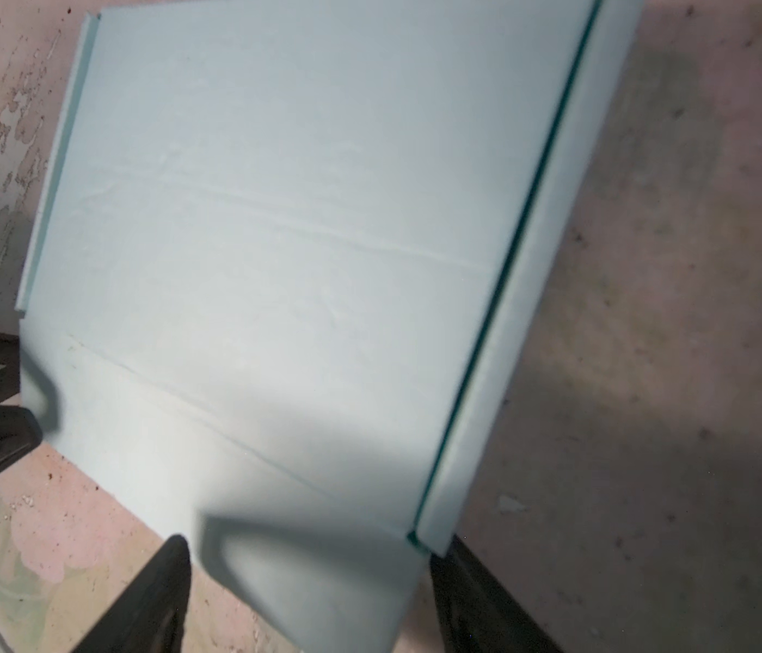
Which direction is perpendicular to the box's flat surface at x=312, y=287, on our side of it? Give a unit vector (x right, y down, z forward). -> x=-0.25, y=-0.07, z=-0.97
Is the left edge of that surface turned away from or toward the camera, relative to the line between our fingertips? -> Away
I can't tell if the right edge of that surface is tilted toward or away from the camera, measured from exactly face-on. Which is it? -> Toward
